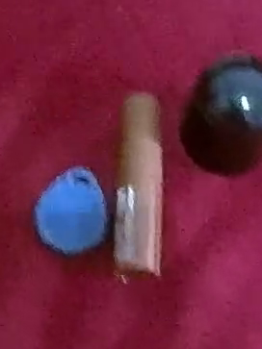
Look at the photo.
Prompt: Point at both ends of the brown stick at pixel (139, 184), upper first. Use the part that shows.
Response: (142, 92) and (135, 276)

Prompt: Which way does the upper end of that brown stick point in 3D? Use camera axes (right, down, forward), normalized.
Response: x=0.04, y=-0.86, z=0.50

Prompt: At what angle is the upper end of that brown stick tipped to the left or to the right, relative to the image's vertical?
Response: right by 2°

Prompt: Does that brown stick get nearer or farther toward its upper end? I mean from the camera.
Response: farther

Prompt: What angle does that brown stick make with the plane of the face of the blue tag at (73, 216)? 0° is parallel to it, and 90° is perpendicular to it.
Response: 2°

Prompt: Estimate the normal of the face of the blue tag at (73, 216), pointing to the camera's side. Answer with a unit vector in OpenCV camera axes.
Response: x=0.13, y=-0.46, z=-0.88

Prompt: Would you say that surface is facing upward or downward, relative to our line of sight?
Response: up

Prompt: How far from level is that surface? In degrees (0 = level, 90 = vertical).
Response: 2°

